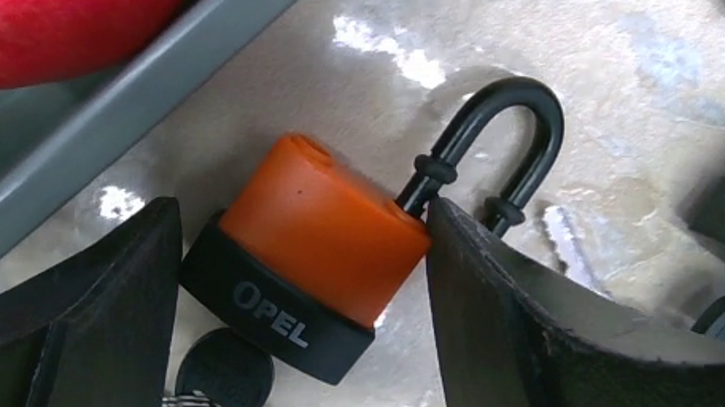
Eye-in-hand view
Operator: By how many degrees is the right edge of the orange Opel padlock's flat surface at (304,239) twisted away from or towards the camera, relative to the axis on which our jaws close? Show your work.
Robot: Normal (right, down, forward): (0.13, 0.18, -0.98)
Line between the fingertips: (1.00, 0.00, 0.08)
Result: 3 degrees away from the camera
